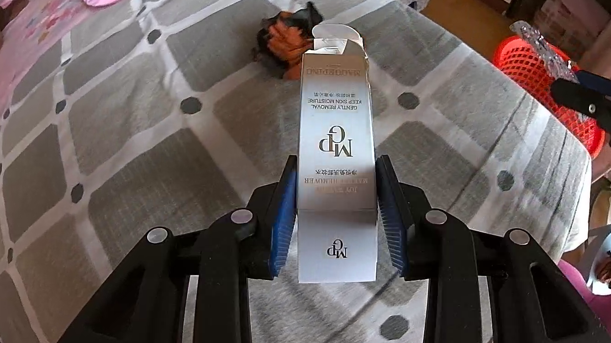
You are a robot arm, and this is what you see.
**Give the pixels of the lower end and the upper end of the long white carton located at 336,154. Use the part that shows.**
338,283 and 334,23

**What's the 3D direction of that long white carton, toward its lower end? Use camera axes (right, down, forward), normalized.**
x=-0.03, y=0.97, z=-0.25

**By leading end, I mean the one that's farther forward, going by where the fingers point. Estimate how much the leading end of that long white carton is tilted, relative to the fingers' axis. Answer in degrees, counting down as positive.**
-45

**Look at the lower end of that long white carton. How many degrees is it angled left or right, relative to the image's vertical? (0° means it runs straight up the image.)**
1° right

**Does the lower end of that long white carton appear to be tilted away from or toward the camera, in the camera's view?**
toward the camera

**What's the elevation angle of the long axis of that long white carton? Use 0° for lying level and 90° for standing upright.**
6°

